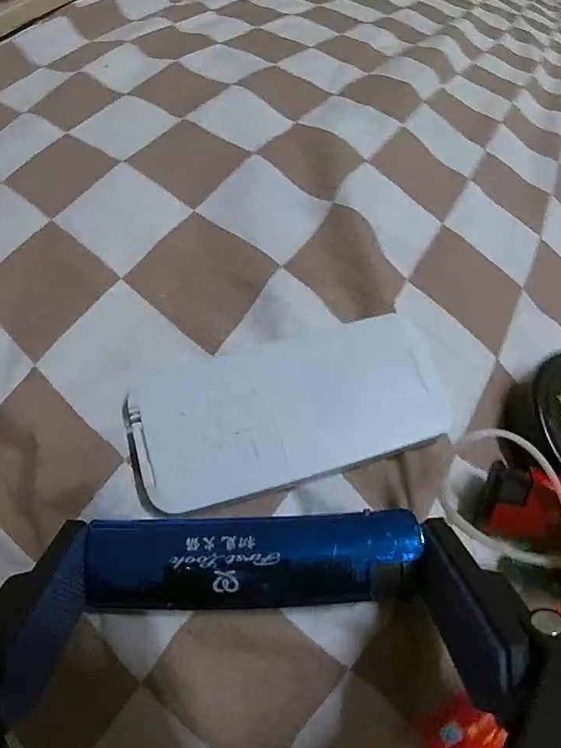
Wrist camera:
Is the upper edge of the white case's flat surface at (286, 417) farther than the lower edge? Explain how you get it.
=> Normal (right, down, forward): [0.09, -0.44, -0.89]
Result: Yes
